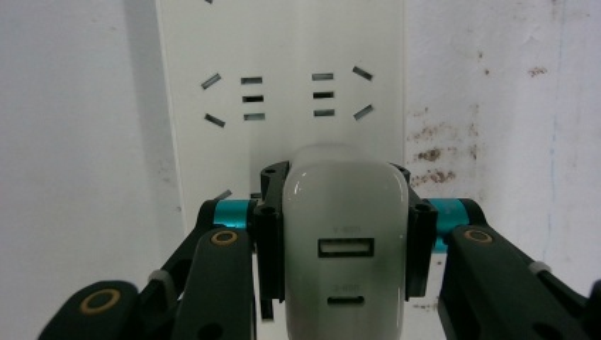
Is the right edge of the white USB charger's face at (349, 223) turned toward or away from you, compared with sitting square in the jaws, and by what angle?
0 degrees
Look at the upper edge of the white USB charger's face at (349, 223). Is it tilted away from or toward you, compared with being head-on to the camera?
Toward
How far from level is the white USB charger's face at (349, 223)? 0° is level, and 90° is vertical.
1 degree
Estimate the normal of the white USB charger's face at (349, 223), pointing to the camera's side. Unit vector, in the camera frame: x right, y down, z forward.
[0.01, 0.17, -0.99]
